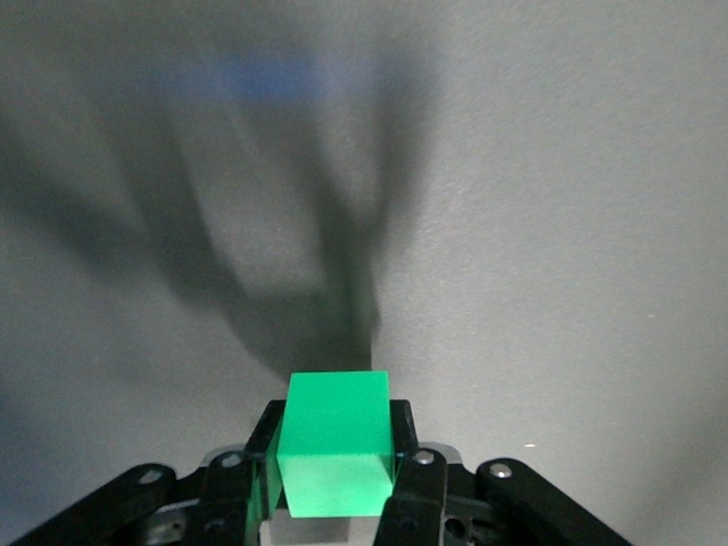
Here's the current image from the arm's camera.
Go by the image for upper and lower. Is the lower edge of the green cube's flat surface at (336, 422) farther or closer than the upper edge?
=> closer
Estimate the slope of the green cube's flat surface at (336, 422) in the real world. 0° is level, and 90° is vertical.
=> 90 degrees
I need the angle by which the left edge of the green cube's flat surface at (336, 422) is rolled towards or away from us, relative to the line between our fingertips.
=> 2 degrees towards us
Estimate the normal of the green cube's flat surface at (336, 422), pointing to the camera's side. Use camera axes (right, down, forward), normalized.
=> [0.02, -0.82, -0.57]
